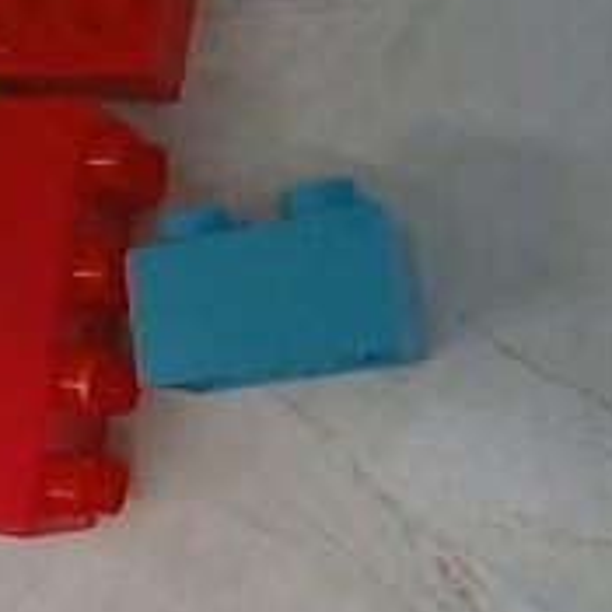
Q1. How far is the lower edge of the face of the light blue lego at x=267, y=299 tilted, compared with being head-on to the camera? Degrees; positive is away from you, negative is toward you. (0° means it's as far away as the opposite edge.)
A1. -4

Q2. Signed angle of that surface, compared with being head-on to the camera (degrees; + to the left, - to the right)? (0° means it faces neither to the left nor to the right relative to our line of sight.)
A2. 10

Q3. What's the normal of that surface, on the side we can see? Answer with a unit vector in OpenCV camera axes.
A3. [-0.16, -0.06, -0.99]

